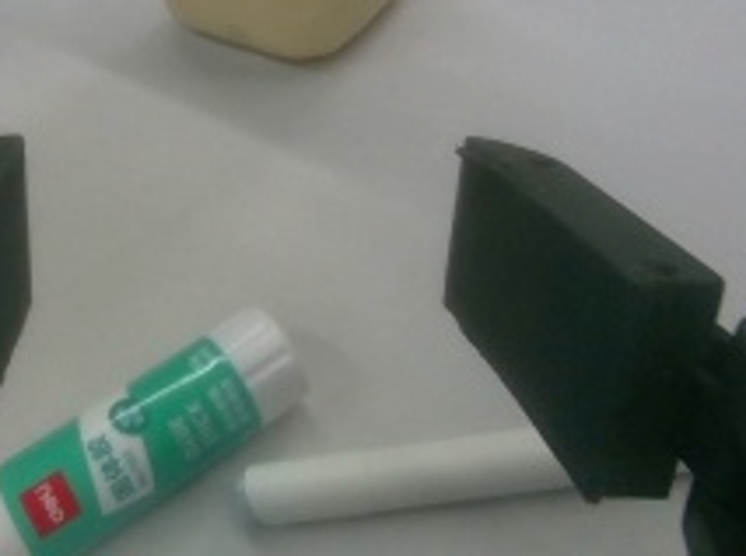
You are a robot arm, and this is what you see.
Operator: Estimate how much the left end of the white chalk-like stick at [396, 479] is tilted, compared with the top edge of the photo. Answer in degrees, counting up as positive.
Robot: -8
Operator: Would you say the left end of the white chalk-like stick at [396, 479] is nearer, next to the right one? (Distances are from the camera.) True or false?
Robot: True.
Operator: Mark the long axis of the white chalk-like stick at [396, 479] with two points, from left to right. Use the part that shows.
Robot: [240, 500] and [564, 457]
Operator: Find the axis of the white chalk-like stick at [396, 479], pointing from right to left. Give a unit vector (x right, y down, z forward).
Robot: (-0.97, 0.16, -0.19)
